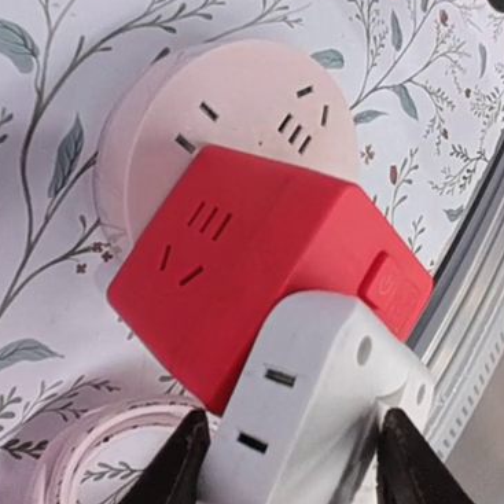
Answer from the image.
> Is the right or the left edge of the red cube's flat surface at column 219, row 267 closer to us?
Right.
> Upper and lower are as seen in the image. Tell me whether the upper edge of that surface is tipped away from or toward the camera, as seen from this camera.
Away.
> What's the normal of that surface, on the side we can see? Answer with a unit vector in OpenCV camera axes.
(-0.59, -0.44, -0.68)
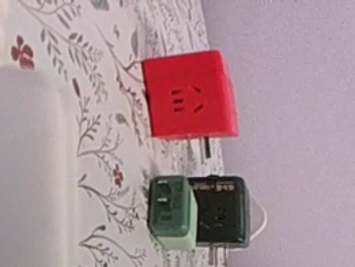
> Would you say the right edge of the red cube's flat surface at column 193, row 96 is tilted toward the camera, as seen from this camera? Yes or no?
Yes.
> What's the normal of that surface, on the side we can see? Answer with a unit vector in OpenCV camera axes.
(-0.19, -0.02, -0.98)
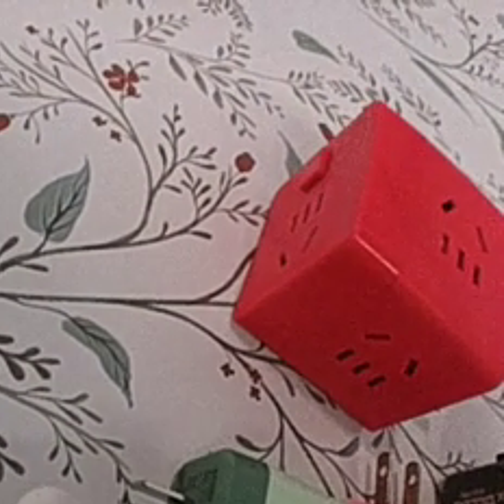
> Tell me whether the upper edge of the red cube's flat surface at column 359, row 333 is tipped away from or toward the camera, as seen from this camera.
Toward.
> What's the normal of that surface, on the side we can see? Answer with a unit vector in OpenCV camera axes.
(-0.30, 0.69, -0.66)
